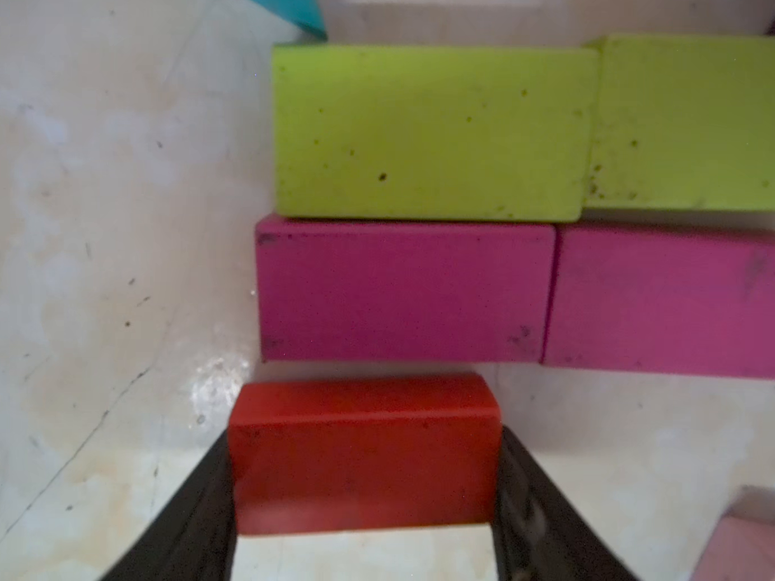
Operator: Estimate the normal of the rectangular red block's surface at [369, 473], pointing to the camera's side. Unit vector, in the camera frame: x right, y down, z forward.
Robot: (0.12, 0.32, -0.94)
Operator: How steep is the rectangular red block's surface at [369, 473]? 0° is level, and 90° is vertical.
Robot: 3°
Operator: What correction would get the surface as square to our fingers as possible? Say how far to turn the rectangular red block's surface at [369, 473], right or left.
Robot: turn it 3° left
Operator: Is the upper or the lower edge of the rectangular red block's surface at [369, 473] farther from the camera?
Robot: lower
